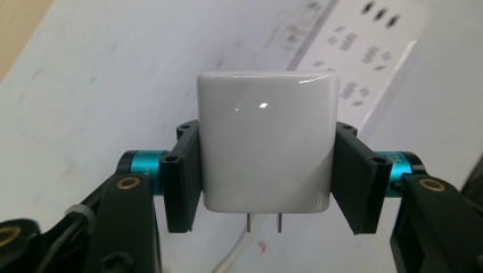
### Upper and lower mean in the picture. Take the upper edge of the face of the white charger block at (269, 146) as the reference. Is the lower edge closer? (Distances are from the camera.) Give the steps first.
Normal (right, down, forward): x=-0.04, y=0.24, z=-0.97
Result: no

